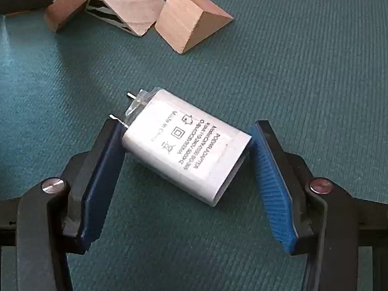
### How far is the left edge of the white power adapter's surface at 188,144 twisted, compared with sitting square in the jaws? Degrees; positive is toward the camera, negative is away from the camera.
-5

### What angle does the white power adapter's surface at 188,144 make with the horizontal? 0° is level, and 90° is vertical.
8°.

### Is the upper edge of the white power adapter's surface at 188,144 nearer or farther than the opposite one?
Farther.

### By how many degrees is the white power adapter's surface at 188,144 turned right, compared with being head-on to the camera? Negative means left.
-4

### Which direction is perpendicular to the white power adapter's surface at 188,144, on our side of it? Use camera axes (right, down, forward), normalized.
(-0.05, -0.32, -0.95)

